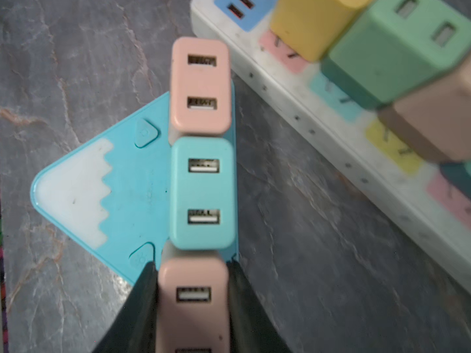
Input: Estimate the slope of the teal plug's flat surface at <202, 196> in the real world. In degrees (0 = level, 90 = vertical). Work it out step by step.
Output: Normal (right, down, forward): x=0.28, y=-0.11, z=-0.95
Up: x=0.12, y=-0.07, z=-0.99
Result: 10°
